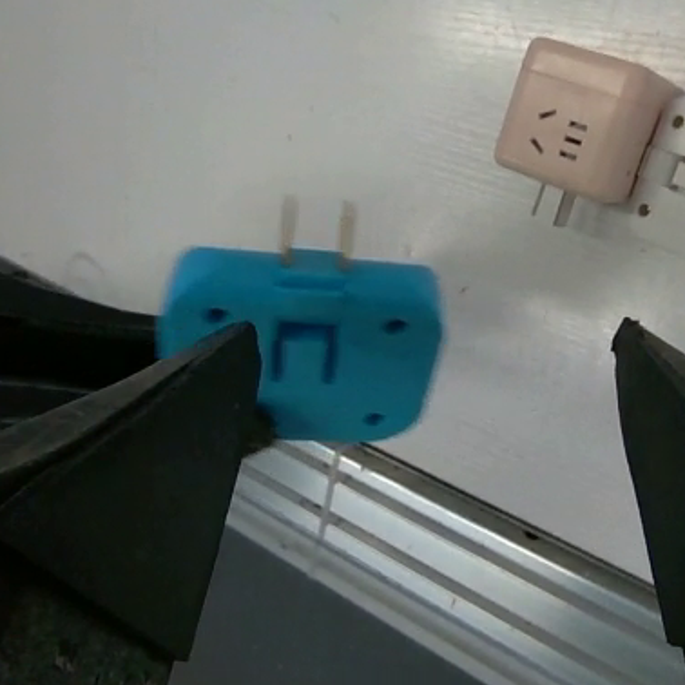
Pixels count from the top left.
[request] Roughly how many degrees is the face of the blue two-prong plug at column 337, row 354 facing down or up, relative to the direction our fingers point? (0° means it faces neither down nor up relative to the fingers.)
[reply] up by 14°
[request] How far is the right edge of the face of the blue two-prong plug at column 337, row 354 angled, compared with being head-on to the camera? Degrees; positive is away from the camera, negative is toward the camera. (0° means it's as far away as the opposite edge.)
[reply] 0
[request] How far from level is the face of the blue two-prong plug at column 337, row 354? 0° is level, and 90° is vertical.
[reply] 47°
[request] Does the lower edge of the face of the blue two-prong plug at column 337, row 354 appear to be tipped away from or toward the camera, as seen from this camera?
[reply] away from the camera
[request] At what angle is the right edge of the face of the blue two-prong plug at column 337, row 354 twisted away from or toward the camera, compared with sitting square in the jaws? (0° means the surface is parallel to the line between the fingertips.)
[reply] away from the camera by 8°
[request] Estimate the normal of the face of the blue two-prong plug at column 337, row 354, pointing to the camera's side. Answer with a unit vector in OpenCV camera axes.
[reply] (0.00, 0.68, -0.74)
